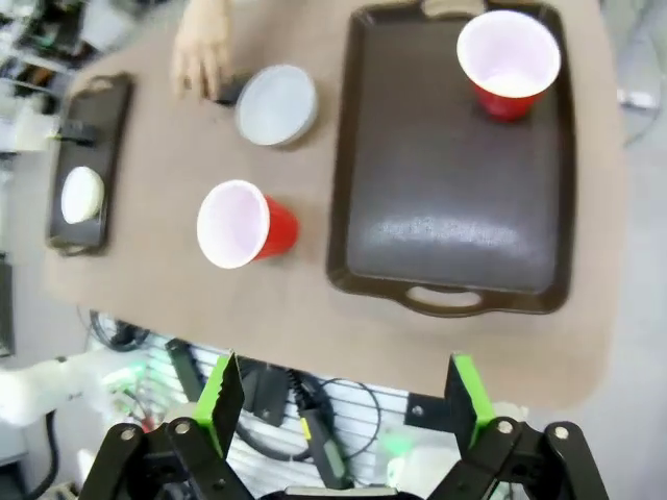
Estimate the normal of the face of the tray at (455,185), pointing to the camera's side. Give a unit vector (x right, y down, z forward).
[-0.38, -0.02, -0.92]
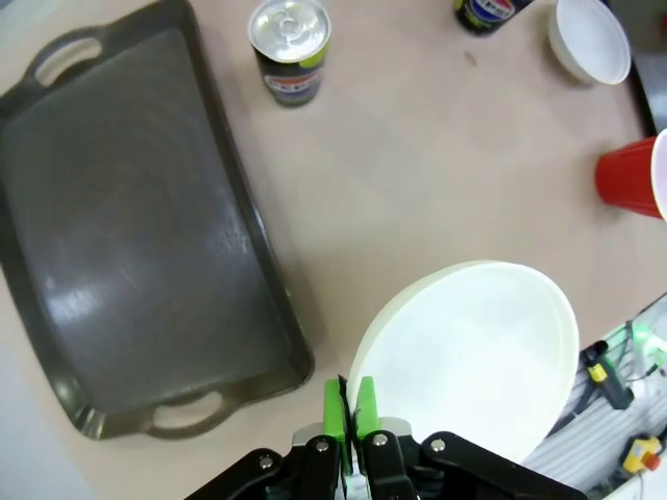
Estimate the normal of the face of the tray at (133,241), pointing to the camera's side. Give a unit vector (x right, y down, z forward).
[0.08, 0.14, -0.99]
